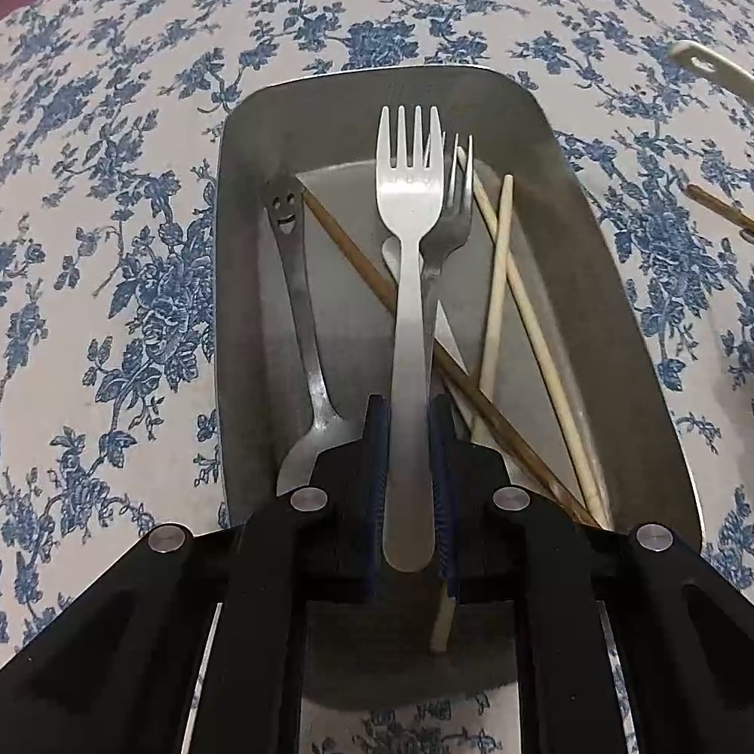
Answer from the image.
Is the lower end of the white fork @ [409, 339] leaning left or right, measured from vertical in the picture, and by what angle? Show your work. Ends: lower [408, 571]; upper [410, 105]
Result: 0°
